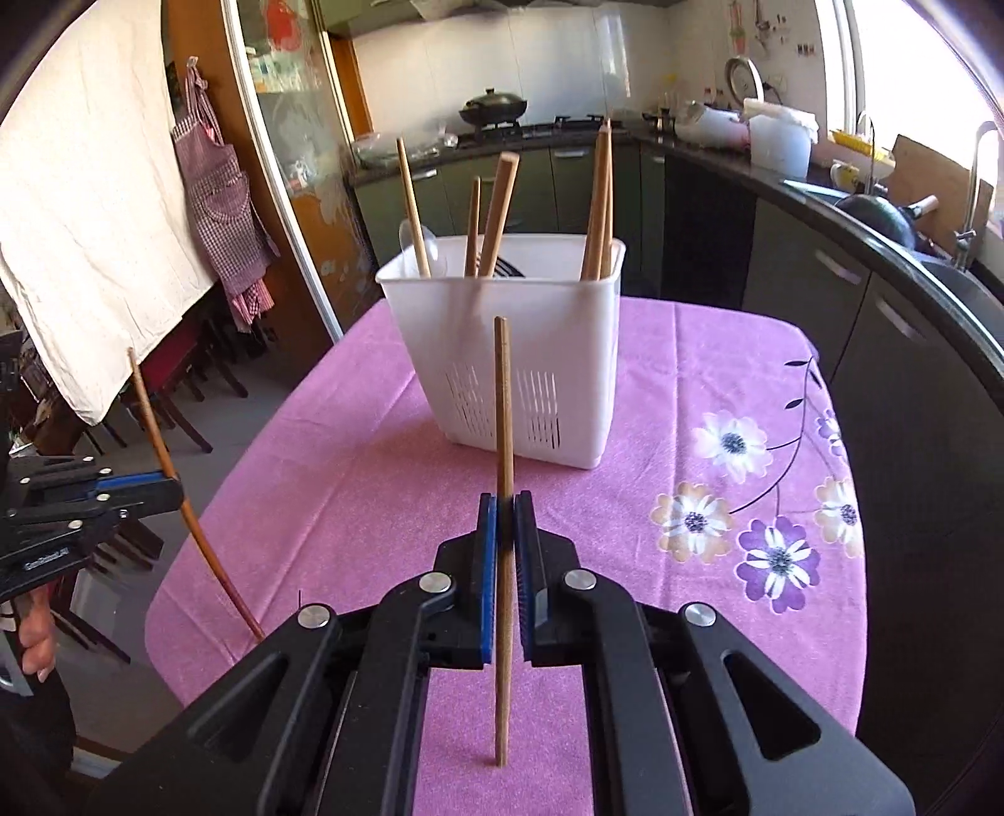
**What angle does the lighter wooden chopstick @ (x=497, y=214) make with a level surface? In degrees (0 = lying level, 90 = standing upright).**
66 deg

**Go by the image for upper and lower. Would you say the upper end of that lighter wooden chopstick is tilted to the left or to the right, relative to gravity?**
right

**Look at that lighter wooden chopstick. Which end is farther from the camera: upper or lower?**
lower

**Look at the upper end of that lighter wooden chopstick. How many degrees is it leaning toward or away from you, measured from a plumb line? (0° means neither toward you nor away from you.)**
17 deg toward

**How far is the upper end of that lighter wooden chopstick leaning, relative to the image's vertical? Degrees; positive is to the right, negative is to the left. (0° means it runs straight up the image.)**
12

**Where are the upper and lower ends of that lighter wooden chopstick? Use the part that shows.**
(x=510, y=152) and (x=484, y=277)

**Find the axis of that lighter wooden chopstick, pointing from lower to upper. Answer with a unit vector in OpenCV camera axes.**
[0.18, -0.49, -0.85]

